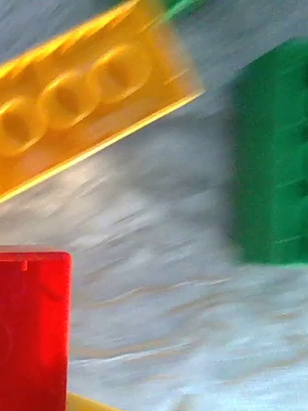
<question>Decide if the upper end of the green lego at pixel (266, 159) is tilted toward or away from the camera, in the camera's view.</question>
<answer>away</answer>
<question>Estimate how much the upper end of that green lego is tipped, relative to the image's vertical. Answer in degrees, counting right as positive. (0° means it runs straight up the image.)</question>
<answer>0</answer>
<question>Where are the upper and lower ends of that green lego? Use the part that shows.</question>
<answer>(267, 45) and (266, 264)</answer>
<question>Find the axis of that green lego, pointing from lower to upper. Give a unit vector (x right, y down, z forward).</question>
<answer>x=-0.02, y=-0.99, z=0.10</answer>
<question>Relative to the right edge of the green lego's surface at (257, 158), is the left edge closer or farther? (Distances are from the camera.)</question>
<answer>farther</answer>
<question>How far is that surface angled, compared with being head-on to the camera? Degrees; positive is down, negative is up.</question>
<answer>-5</answer>
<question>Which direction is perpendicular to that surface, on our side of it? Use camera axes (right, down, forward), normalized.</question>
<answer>x=-0.96, y=-0.01, z=-0.29</answer>
